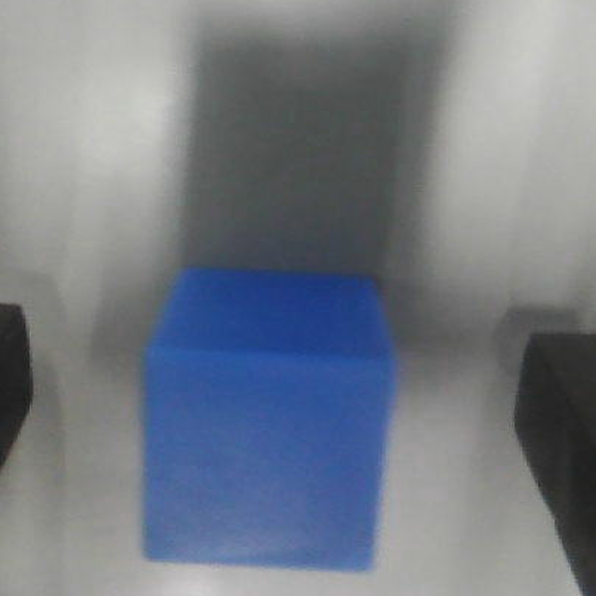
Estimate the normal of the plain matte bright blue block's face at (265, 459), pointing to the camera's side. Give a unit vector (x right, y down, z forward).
(0.04, 0.33, -0.94)
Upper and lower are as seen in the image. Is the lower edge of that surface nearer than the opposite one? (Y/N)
N
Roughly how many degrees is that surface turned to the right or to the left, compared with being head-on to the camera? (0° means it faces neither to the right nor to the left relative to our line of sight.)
0°
